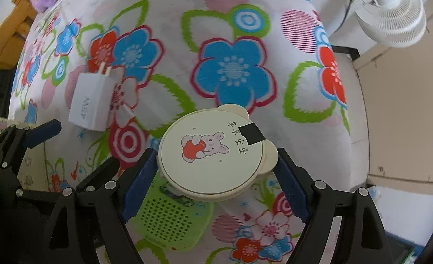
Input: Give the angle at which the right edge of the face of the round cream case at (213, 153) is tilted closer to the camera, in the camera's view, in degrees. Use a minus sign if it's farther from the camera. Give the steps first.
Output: Normal (right, down, forward): x=-0.07, y=-0.51, z=-0.86
Result: 5
